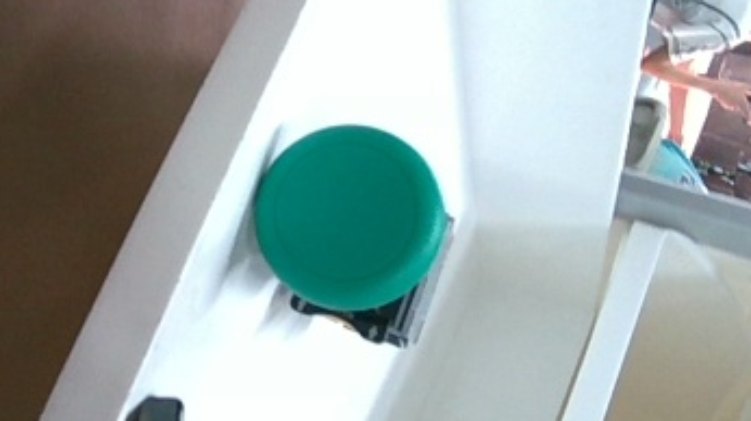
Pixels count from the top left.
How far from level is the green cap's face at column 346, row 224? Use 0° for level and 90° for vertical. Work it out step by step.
Normal (right, down, forward): [0.10, -0.14, -0.99]
Up: [0.90, 0.34, -0.26]
Result: 72°
